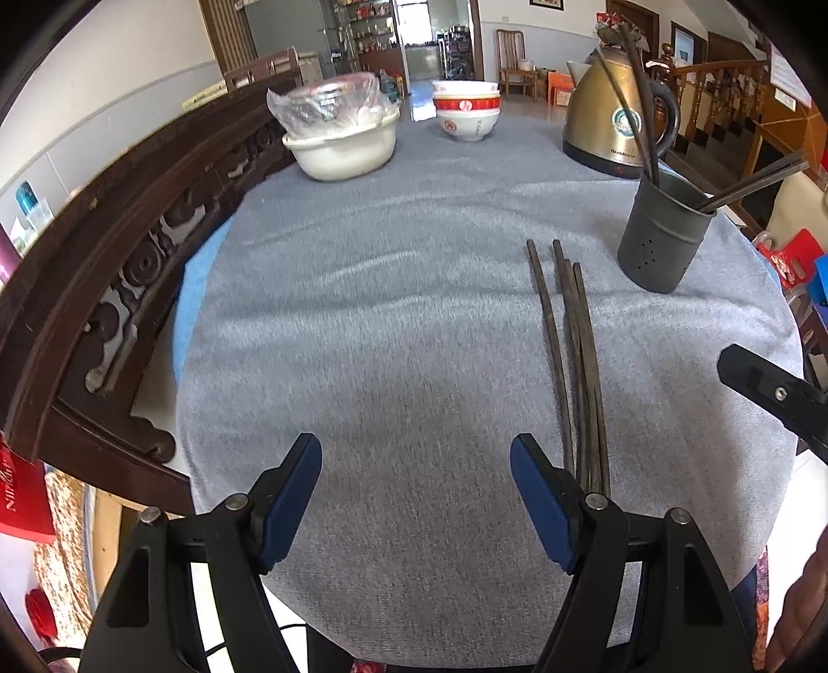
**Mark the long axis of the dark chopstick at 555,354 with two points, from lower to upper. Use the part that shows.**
569,471 and 529,239

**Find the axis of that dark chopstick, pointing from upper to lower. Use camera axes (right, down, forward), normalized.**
x=-0.08, y=0.82, z=-0.57

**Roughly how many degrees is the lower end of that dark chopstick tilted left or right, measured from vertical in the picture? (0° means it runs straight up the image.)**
Right by 10°.

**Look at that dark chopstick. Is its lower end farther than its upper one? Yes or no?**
No.

